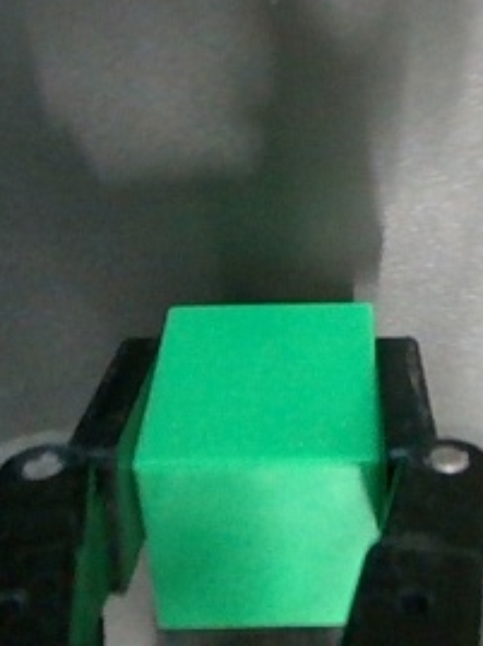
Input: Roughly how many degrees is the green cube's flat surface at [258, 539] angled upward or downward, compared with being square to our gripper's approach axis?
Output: 17 deg down.
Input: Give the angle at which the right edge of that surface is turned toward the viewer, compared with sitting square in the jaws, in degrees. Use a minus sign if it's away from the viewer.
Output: -1
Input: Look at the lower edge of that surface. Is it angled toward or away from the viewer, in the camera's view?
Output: Away.
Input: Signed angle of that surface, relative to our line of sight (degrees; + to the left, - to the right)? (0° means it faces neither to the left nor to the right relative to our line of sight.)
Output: 3
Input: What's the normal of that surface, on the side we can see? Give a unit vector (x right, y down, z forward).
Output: (-0.05, 0.60, -0.80)
